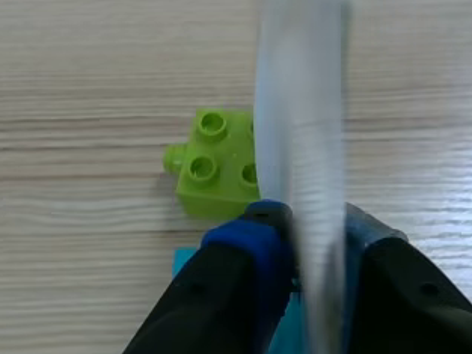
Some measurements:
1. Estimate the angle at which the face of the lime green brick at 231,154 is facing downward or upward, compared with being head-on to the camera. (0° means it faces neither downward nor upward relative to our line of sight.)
31° upward
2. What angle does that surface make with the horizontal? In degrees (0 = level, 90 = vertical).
8°
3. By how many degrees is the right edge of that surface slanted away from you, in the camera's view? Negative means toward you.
1
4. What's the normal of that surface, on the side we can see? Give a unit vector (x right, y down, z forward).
(0.02, -0.48, -0.88)
